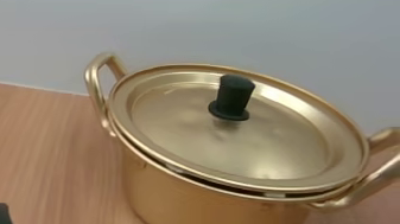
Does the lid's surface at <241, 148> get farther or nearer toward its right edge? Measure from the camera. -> farther
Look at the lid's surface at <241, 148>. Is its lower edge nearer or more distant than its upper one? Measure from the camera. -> nearer
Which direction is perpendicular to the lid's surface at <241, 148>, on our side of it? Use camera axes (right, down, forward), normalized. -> [0.20, -0.85, -0.49]
